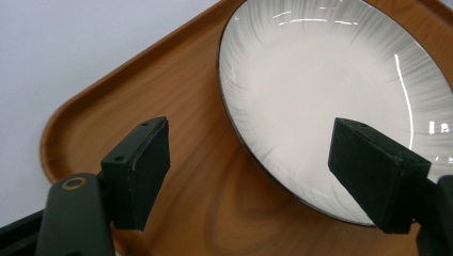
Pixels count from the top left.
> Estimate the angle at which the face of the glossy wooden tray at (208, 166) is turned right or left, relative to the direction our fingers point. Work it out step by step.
Normal (right, down, forward): (0.21, -0.36, -0.91)
Fingers: (0.00, -0.32, 0.95)
Result: Right by 16 degrees
